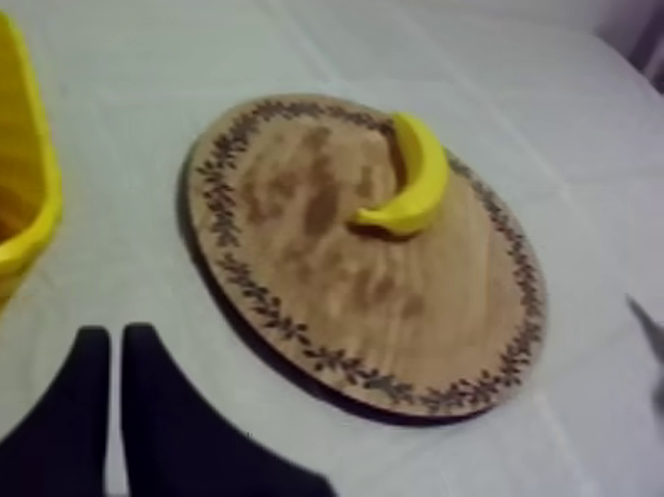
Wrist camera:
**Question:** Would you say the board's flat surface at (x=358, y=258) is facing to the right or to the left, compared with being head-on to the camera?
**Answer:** Right

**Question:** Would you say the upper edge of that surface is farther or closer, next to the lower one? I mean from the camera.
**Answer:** Farther

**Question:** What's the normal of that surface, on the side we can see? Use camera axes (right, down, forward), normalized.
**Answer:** [0.39, -0.64, -0.66]

